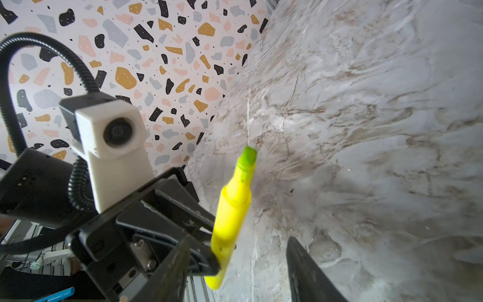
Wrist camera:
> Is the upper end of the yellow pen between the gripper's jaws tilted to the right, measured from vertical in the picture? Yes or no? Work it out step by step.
Ends: upper (x=248, y=146); lower (x=212, y=289)
Result: Yes.
